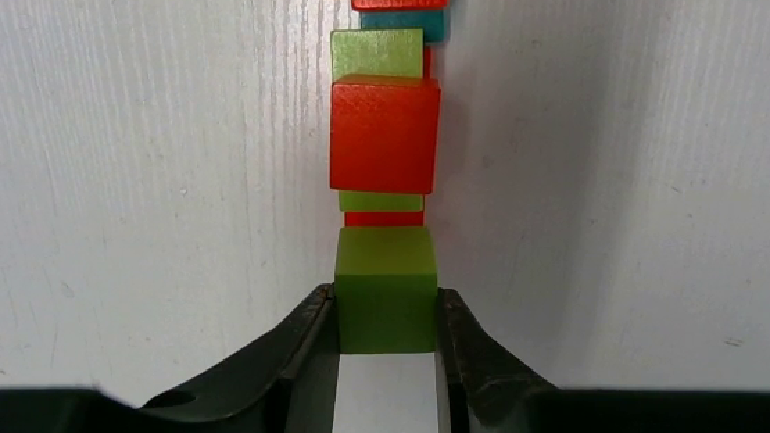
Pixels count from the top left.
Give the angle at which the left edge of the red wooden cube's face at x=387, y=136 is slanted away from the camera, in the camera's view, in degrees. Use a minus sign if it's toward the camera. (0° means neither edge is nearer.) 3
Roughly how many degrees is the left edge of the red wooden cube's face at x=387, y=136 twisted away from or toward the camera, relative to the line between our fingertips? 0°
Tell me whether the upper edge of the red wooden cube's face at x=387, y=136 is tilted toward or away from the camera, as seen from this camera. toward
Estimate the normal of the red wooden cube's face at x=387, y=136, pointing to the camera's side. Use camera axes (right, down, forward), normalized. (-0.05, 0.32, -0.95)
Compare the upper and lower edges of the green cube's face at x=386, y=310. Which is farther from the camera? lower
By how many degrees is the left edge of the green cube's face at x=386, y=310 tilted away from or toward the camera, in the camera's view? away by 1°
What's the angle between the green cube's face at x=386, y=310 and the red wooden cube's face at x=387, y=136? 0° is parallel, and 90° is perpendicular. 5°
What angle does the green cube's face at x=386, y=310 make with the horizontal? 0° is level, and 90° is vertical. 6°
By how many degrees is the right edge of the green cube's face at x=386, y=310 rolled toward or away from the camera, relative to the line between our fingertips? away by 2°
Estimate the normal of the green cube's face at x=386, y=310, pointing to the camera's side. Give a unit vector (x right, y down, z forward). (-0.02, 0.40, -0.92)
